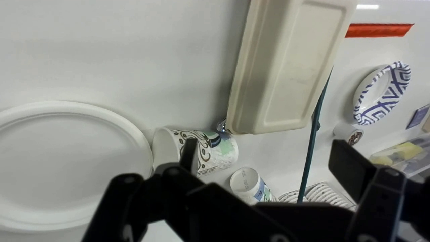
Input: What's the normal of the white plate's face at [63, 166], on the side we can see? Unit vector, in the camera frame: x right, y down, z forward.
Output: [0.40, 0.54, -0.74]
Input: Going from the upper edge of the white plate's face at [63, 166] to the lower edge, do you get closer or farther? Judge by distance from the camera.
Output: farther
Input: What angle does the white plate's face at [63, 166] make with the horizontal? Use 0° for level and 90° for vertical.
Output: 1 deg
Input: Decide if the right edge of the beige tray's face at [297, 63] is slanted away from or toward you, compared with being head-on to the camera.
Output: away
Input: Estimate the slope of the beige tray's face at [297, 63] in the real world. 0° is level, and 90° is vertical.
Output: 1 deg
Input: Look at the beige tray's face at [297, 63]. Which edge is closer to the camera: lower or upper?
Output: upper
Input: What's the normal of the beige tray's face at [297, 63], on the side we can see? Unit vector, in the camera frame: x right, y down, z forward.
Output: [0.42, 0.52, -0.74]
